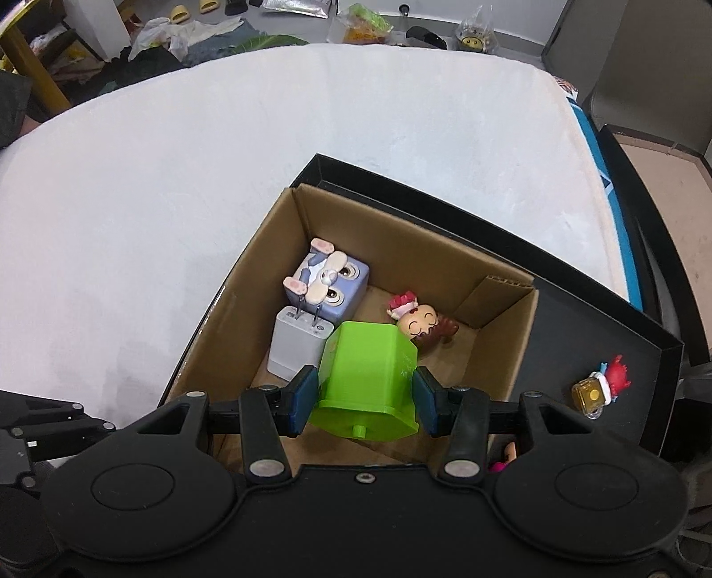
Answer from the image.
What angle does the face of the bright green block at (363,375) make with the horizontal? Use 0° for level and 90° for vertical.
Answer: 26 degrees.
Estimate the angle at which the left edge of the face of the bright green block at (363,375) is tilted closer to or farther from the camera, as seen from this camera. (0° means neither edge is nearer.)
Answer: 6 degrees farther.
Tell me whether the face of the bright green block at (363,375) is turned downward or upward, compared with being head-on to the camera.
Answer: Up.
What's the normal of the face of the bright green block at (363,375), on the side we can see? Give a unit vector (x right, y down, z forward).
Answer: [-0.11, -0.67, -0.73]
